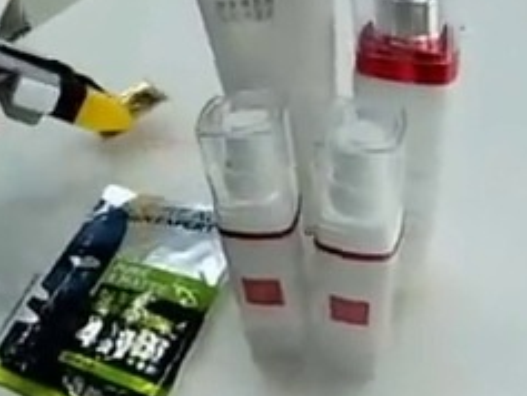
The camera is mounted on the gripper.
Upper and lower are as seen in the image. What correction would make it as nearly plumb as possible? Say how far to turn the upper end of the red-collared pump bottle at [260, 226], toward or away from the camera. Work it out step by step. Ends: upper [241, 91]; lower [274, 361]
Axis, lower to upper (right, down, forward): (-0.10, -0.83, -0.54)
Up: (-0.13, -0.76, -0.64)
Result: turn it toward the camera by 7 degrees
